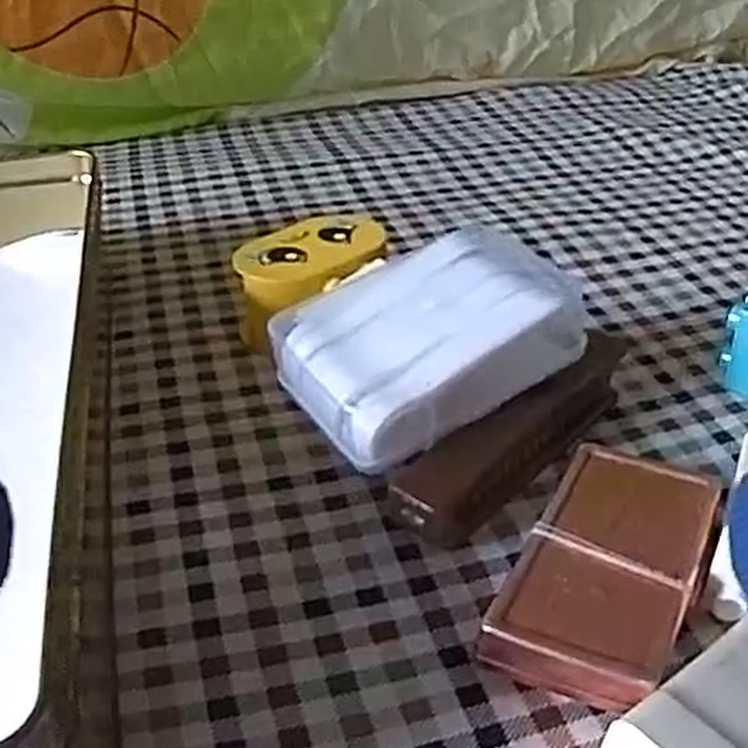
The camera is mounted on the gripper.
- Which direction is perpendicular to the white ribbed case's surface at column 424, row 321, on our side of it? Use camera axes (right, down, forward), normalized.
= [-0.15, -0.67, -0.73]
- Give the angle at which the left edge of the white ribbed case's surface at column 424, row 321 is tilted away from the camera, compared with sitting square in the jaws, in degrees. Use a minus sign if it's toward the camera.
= 10
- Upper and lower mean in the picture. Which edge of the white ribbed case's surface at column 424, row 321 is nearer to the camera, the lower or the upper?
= Lower.
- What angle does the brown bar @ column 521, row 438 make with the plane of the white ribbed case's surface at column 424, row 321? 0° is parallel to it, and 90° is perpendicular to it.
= 14°.
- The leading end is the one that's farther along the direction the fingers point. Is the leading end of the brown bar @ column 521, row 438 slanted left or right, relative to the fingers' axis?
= Right.
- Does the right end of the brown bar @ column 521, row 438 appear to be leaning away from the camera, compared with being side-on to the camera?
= Yes.
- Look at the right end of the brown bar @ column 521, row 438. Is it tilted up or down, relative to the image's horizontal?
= Up.
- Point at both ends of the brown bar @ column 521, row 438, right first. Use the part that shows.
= column 634, row 347 and column 404, row 525
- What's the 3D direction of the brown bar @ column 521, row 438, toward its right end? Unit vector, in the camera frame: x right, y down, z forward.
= [0.71, -0.41, 0.57]
